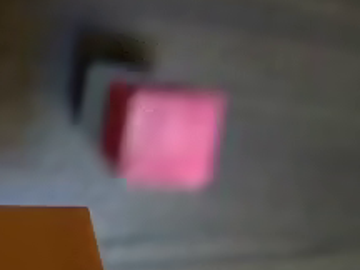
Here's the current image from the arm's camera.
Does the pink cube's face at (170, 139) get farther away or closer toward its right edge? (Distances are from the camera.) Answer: Farther away.
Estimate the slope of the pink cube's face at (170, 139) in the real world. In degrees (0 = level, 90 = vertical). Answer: 10 degrees.
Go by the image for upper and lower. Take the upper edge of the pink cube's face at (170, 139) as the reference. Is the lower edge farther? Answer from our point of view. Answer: Yep.
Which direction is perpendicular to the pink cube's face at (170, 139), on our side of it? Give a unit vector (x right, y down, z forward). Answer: [0.29, 0.36, -0.89]
